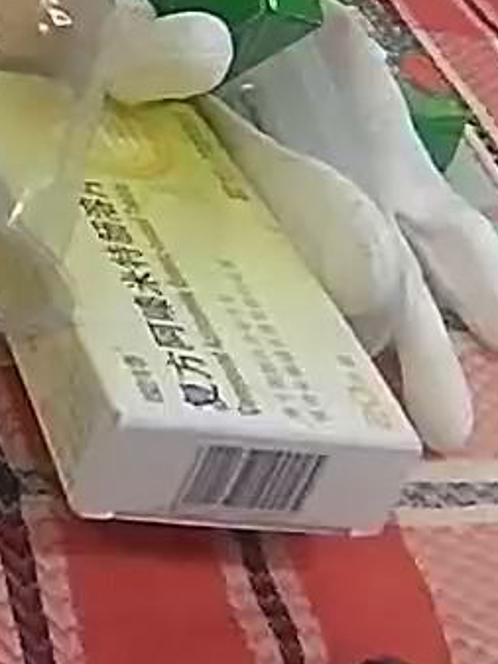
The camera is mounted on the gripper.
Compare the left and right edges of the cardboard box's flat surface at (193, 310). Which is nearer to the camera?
Left.
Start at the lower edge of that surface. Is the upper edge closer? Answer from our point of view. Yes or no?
No.
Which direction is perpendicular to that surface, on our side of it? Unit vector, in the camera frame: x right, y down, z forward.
[0.39, -0.80, -0.45]
